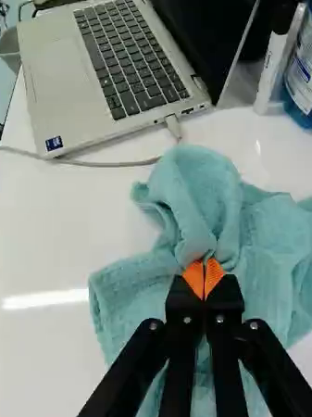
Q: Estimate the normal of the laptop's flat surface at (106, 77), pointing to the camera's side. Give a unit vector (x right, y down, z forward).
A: x=-0.19, y=-0.44, z=-0.88
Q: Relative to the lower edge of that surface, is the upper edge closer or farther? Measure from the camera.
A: farther
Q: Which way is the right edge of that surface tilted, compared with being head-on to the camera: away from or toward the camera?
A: toward the camera
